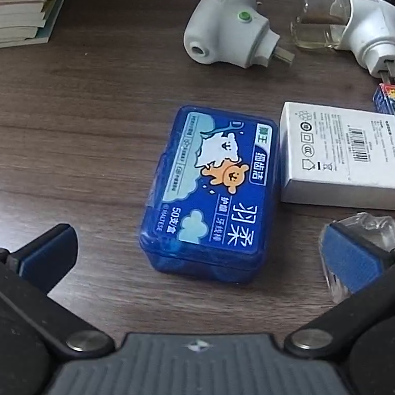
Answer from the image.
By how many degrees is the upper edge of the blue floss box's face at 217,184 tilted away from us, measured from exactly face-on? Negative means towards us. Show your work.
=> Normal (right, down, forward): [0.04, -0.49, -0.87]
Result: 32
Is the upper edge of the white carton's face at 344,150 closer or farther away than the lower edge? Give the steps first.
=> Normal (right, down, forward): [0.01, -0.48, -0.87]
Result: farther away
